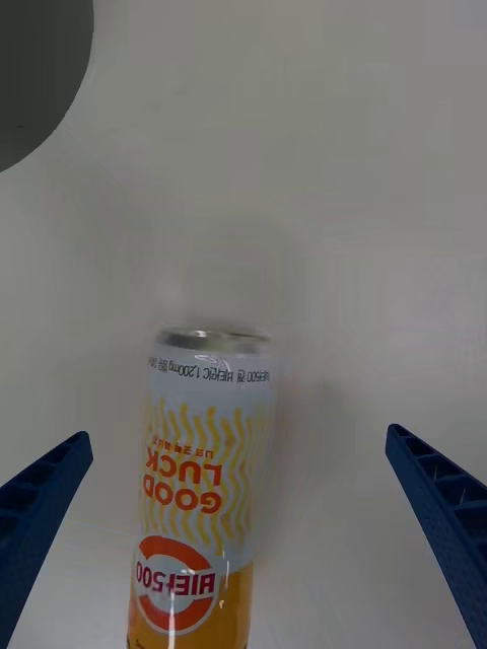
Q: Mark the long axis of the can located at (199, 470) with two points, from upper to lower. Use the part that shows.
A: (208, 329) and (187, 648)
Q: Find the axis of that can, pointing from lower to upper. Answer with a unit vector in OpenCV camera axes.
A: [0.07, -1.00, -0.04]
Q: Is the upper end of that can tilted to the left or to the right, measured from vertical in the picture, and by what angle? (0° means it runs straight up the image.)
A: to the right by 4 deg
